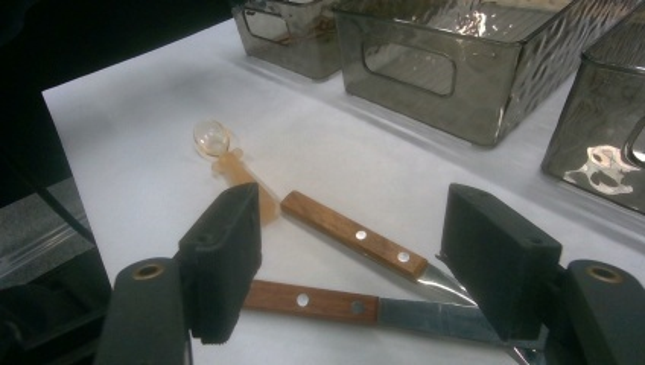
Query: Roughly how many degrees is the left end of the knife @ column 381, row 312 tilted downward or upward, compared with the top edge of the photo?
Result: Upward by 8 deg.
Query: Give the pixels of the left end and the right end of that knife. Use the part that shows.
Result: column 246, row 292 and column 541, row 334
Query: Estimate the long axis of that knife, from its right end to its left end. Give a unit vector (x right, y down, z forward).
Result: x=-0.97, y=-0.06, z=0.22
